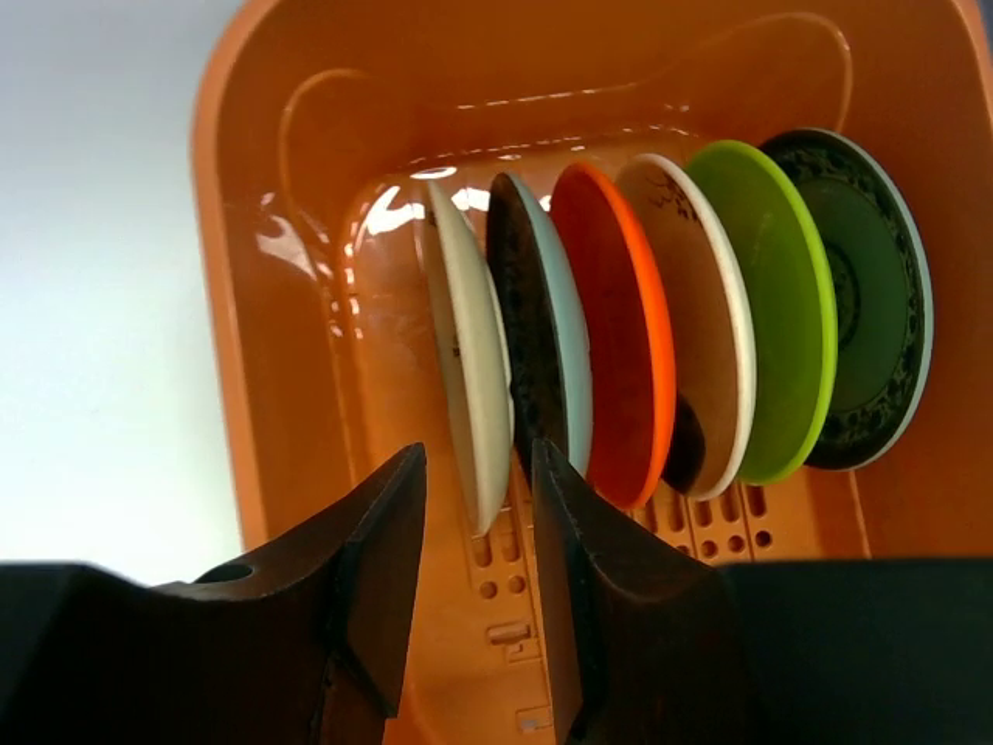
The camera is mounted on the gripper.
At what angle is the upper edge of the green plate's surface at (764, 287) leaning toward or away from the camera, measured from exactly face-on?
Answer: Toward by 6 degrees.
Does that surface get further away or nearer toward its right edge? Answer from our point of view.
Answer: Nearer.
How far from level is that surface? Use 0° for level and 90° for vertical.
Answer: 81 degrees.
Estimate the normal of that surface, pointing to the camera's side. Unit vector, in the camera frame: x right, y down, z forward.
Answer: x=-0.99, y=0.10, z=-0.13
